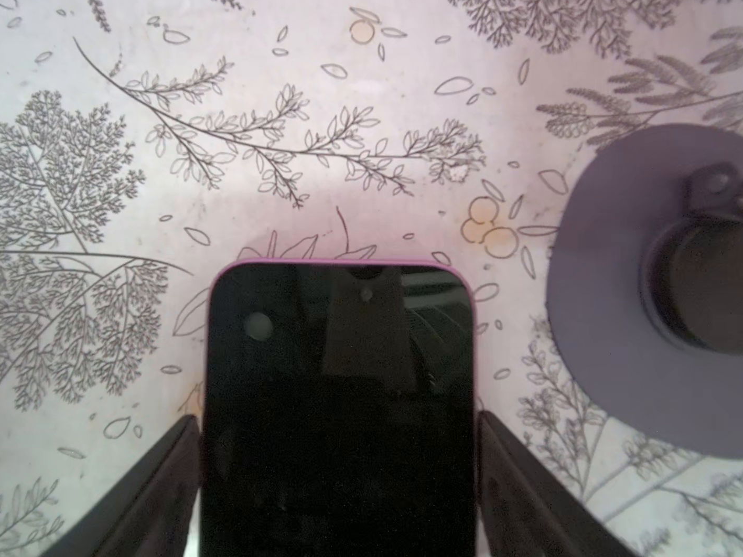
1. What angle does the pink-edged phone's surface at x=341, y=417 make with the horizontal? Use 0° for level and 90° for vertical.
1°
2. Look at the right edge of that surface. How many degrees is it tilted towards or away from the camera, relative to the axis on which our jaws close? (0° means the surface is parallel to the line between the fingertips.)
3° towards
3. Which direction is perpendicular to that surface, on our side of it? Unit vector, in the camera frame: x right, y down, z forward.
[0.06, 0.03, -1.00]
